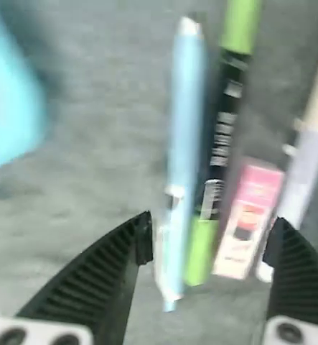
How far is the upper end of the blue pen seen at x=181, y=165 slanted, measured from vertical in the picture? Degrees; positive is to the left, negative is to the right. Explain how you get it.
Ends: upper x=195, y=15; lower x=167, y=311
Result: -5

